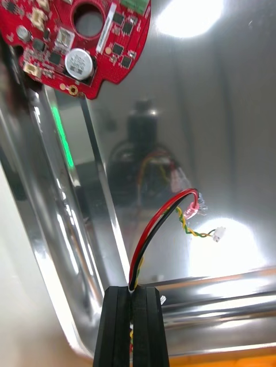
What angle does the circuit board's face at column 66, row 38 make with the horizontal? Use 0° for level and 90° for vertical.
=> 9 deg.
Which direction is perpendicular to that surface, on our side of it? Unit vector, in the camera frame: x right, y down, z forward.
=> [0.11, 0.33, -0.94]
